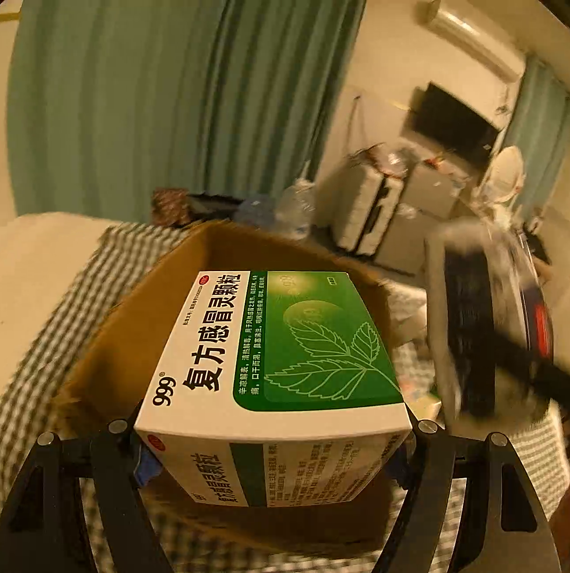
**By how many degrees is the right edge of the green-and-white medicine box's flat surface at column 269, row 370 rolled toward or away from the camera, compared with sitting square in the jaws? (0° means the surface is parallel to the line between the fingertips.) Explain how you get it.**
Normal (right, down, forward): [-0.01, -0.87, -0.50]
Line between the fingertips: [1.00, 0.01, 0.06]
Result: toward the camera by 2°

